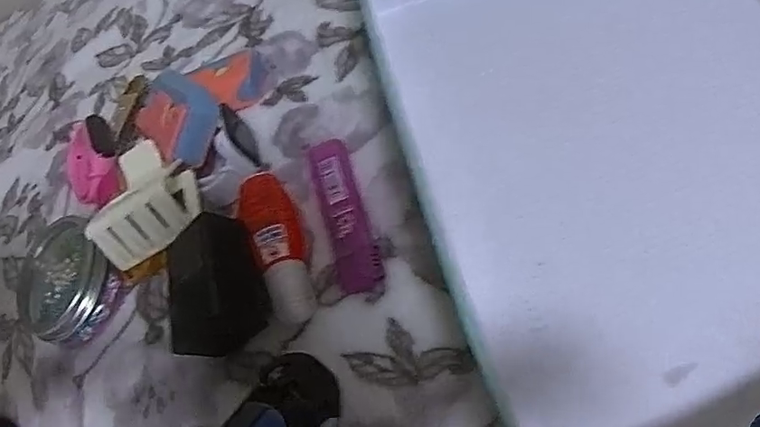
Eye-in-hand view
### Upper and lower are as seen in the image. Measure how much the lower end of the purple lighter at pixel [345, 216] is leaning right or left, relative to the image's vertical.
16° right.

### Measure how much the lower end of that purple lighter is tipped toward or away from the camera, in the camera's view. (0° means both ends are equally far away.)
35° toward.

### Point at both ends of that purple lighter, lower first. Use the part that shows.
[368, 291] and [324, 141]

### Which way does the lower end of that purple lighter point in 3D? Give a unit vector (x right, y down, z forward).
(0.27, 0.78, -0.56)

